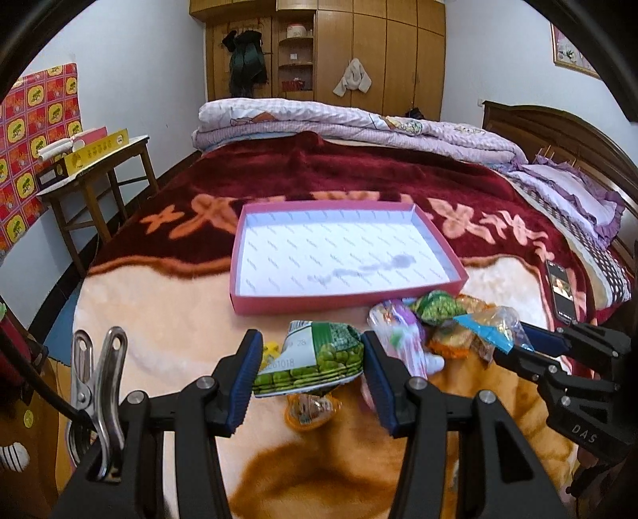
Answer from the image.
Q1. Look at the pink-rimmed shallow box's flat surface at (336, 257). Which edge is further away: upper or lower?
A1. Upper.

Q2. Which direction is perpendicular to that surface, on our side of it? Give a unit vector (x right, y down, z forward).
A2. (0.07, -0.73, -0.68)

